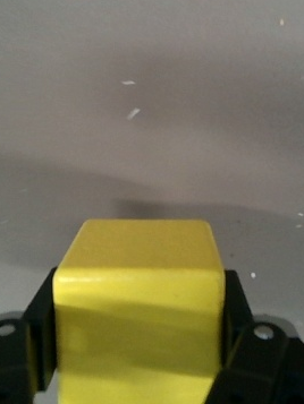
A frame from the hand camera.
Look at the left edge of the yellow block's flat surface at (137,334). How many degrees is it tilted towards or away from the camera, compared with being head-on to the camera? away from the camera by 4 degrees
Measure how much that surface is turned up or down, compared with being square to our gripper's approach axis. 0 degrees
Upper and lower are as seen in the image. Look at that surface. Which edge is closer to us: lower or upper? the upper edge
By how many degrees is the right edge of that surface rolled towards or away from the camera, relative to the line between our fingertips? away from the camera by 1 degree
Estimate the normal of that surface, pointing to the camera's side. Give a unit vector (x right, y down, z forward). (-0.03, 0.26, -0.97)
